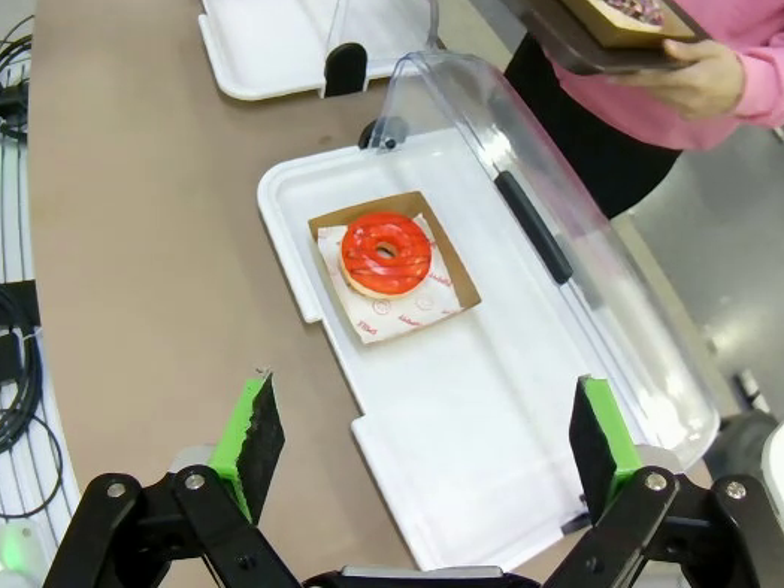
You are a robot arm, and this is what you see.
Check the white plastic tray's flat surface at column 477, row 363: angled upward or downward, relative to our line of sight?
up
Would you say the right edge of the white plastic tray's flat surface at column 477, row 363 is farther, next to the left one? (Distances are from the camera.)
yes
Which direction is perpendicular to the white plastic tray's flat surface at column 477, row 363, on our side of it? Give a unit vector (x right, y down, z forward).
(0.22, -0.42, -0.88)
